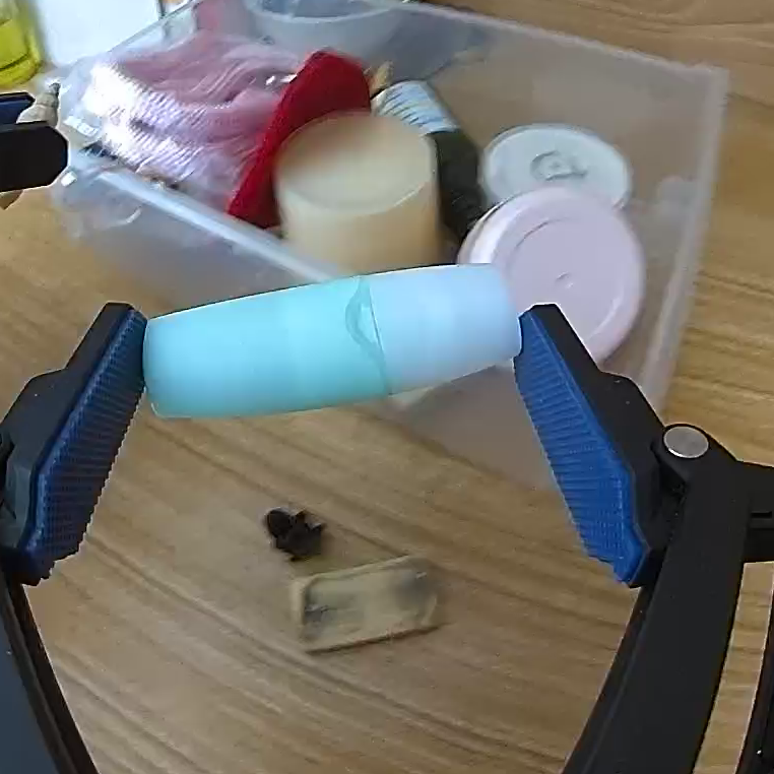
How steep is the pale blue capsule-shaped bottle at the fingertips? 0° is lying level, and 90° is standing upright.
2°

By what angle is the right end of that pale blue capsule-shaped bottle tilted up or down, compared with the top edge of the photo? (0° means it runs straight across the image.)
10° up

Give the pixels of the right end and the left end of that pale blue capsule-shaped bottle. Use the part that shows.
(x=525, y=306) and (x=142, y=373)

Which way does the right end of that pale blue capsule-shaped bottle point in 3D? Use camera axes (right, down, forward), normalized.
x=0.98, y=-0.19, z=0.06

